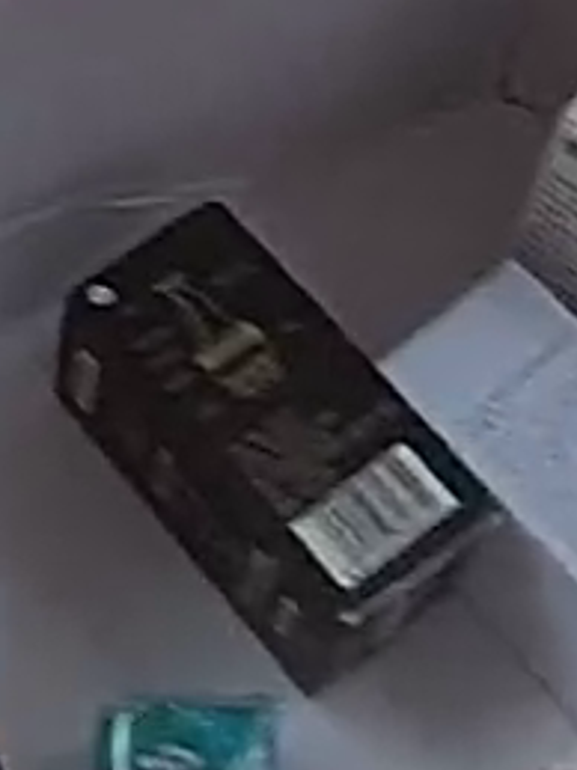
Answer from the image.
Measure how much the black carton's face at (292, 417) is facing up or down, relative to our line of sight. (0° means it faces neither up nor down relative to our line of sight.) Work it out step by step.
Normal (right, down, forward): x=0.15, y=-0.50, z=-0.85
Result: up by 30°
